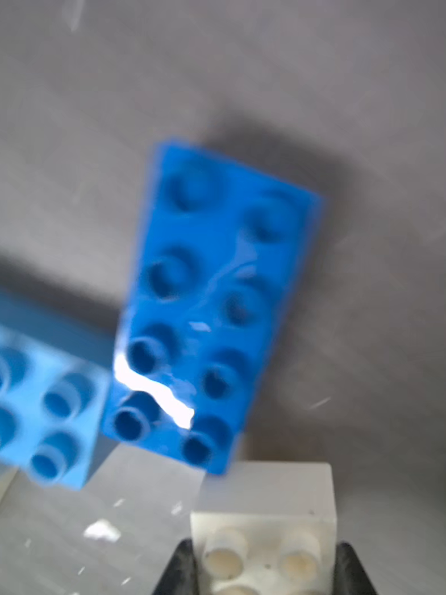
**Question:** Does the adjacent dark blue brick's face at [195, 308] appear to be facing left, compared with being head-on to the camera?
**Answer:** yes

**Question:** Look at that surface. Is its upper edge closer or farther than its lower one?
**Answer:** closer

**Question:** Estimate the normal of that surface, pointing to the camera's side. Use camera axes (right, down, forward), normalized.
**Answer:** (-0.21, 0.18, -0.96)

